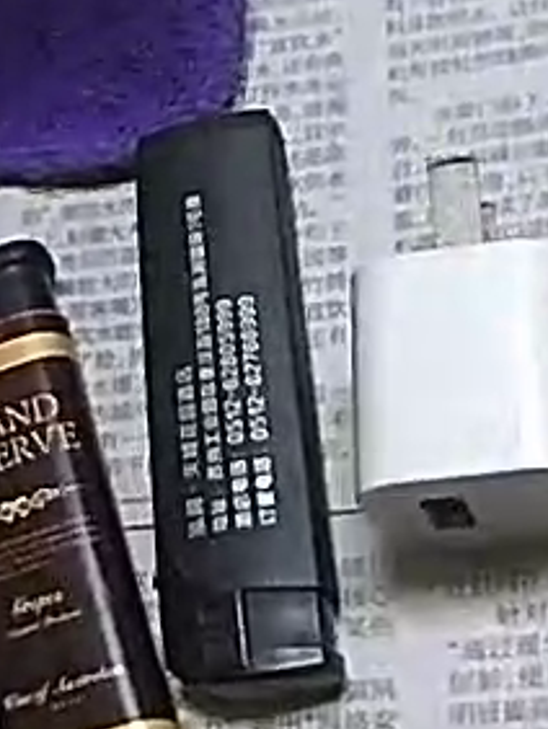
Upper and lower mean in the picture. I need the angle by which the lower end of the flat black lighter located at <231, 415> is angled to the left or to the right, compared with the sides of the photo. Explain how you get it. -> Ends: lower <258, 716>; upper <209, 113>
Result: 5 degrees right
